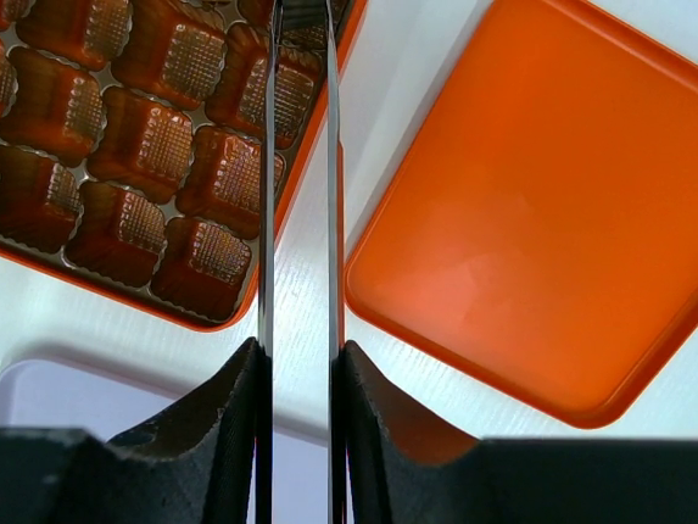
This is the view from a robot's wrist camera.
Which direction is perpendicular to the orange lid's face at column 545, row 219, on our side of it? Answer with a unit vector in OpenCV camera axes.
x=0.03, y=0.23, z=-0.97
